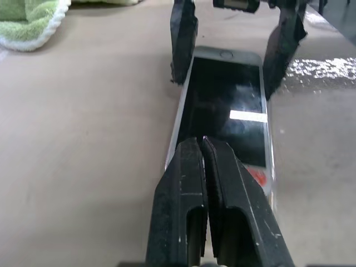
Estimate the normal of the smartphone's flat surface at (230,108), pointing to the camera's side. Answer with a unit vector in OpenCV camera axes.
x=0.01, y=-0.59, z=-0.81
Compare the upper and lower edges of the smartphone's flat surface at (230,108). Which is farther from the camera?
upper
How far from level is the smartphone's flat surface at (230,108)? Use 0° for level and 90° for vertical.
5 degrees
